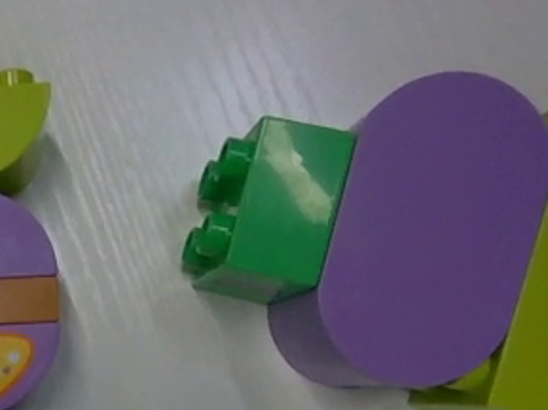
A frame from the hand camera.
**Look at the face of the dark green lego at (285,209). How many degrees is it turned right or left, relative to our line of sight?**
Right by 17°.

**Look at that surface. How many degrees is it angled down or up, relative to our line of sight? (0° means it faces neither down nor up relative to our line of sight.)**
Up by 13°.

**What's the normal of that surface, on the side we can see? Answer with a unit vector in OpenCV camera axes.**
x=0.27, y=-0.22, z=-0.94

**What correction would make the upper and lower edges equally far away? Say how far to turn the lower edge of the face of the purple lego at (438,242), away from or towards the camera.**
Turn it away from the camera by 10°.

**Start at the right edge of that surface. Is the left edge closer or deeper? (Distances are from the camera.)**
Closer.

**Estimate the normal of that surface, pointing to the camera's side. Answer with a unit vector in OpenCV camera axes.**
x=0.28, y=-0.21, z=-0.94

